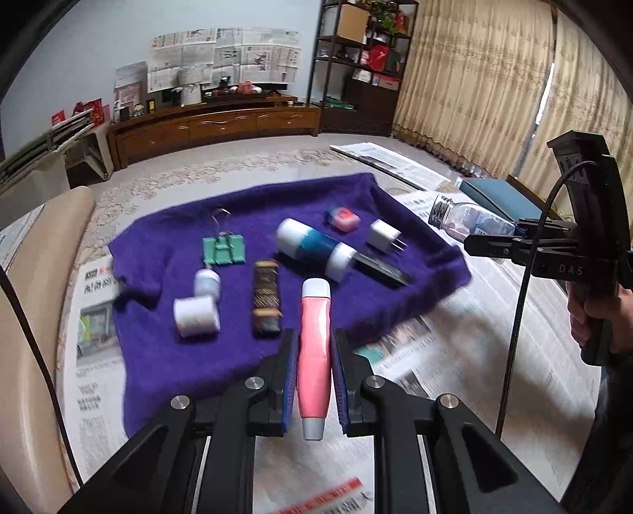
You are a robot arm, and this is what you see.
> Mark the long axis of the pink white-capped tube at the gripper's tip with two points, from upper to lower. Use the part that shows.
(317,278) and (312,440)
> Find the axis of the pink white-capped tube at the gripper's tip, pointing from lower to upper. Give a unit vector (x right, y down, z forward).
x=0.02, y=-0.79, z=0.61
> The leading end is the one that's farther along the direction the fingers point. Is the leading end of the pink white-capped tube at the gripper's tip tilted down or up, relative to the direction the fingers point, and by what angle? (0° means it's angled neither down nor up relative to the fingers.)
42° up.
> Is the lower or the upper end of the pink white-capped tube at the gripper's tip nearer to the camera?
Lower.
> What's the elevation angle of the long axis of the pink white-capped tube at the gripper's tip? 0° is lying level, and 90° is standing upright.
10°.
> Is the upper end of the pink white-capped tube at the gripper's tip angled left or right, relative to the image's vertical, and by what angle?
2° right.
